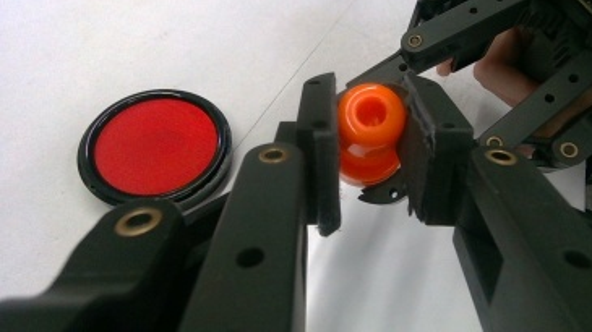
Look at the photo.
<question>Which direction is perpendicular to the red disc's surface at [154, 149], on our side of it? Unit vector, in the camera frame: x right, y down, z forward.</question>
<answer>(0.07, -0.46, -0.88)</answer>
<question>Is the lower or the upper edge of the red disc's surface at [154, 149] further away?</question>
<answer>upper</answer>
